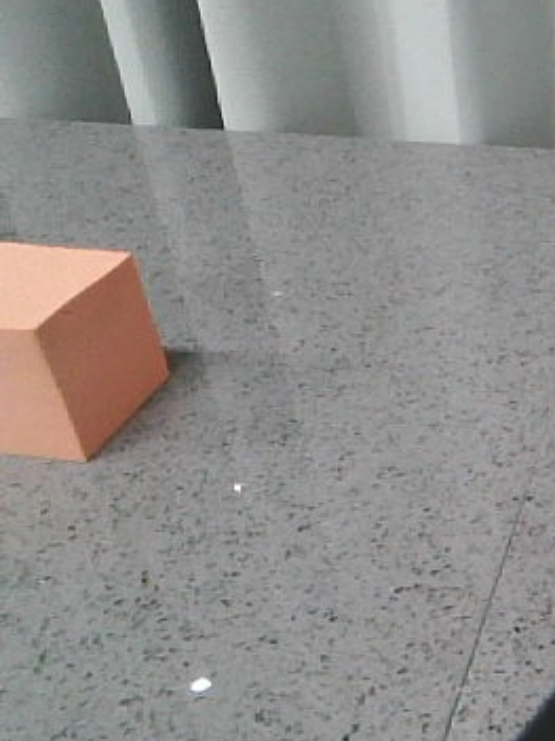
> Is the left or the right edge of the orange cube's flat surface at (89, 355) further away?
The right edge
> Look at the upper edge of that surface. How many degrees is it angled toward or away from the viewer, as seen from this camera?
Toward the viewer by 8°
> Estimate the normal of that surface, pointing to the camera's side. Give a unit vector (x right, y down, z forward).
(0.87, 0.09, -0.48)
